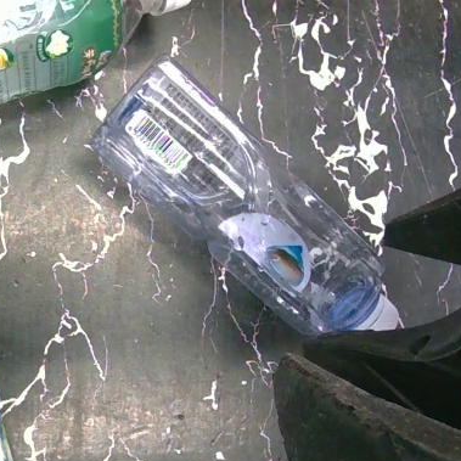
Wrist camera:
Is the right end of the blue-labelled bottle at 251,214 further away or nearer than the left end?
Further away.
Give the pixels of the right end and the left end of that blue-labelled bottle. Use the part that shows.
382,337 and 125,95
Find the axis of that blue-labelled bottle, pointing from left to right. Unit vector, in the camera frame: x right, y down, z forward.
[0.69, 0.63, 0.35]
